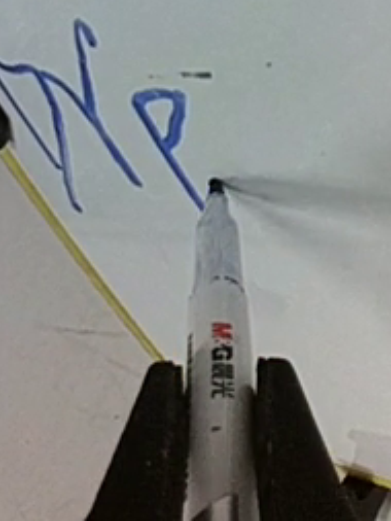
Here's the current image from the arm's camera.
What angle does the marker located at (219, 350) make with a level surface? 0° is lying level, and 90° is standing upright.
27°
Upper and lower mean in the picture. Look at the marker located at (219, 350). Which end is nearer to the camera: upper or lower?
the lower end
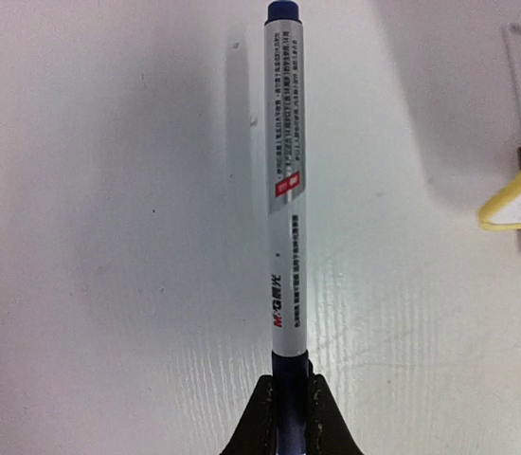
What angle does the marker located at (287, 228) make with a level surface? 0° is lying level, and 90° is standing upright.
5°
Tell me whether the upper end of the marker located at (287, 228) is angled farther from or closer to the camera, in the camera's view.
closer to the camera
